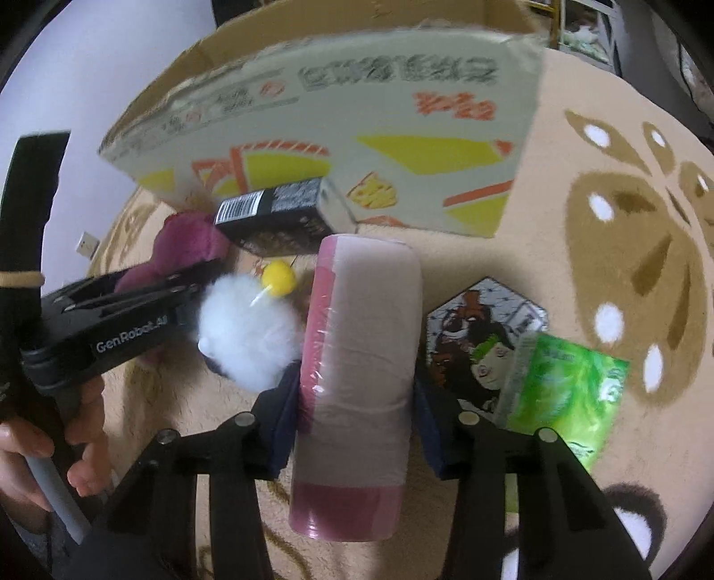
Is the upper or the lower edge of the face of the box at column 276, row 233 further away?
the lower edge
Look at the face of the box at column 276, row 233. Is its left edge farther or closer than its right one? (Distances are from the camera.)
farther
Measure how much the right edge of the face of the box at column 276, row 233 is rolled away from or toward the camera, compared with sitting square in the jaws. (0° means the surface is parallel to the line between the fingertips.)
8 degrees toward the camera
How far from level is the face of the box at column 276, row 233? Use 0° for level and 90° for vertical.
83 degrees
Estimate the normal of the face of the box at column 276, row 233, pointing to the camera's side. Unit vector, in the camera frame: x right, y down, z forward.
[-0.14, 0.90, -0.41]
